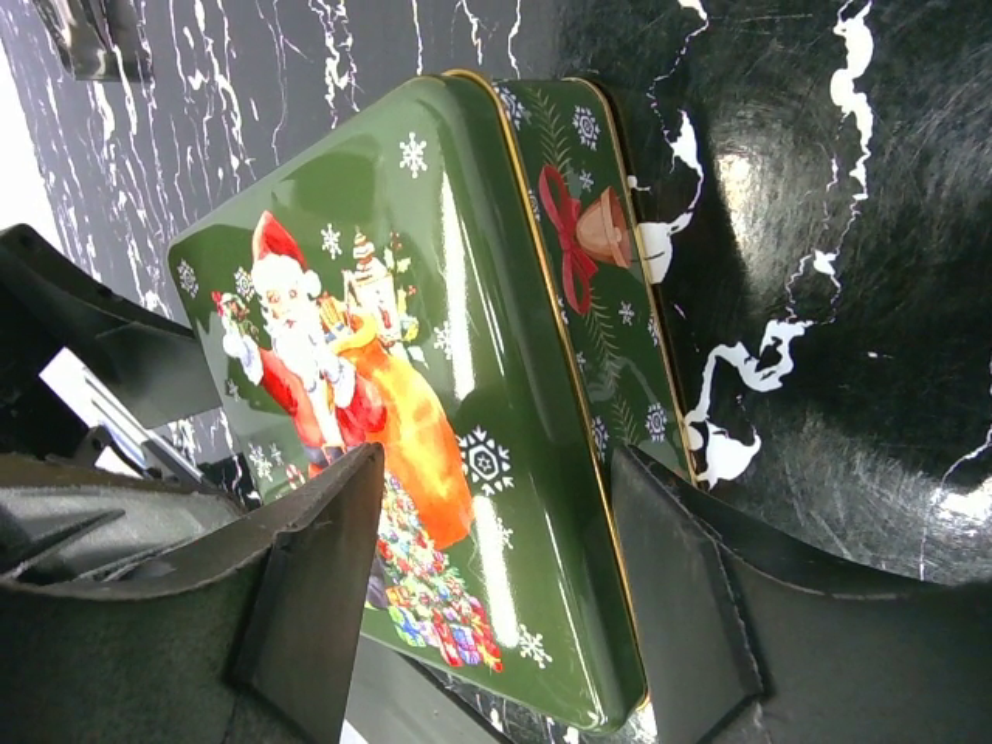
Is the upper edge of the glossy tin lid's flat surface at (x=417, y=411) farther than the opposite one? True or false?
False.

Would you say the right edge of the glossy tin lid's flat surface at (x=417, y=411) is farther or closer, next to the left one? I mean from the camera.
Closer.

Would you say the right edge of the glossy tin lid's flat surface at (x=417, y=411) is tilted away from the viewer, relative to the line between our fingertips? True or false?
False.

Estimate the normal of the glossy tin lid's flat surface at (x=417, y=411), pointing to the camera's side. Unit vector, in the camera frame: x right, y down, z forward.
x=-0.65, y=0.31, z=-0.69

